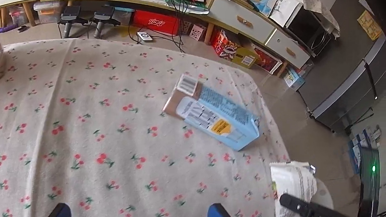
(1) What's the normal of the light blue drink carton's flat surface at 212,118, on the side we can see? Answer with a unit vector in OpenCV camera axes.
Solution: [-0.21, 0.65, -0.73]
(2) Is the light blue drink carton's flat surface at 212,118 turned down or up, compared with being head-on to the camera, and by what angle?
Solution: 44 degrees down
